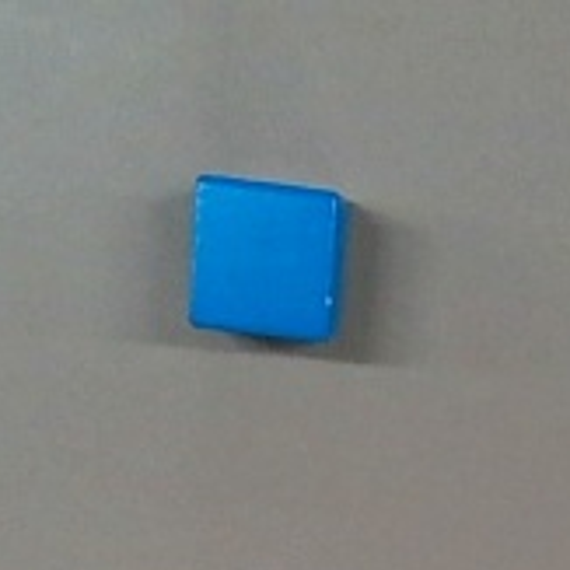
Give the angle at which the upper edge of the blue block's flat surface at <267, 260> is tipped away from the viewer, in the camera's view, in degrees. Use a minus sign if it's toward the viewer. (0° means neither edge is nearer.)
6

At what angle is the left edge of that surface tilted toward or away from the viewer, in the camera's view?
10° away

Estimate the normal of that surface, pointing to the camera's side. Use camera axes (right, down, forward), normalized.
x=-0.15, y=-0.09, z=-0.98

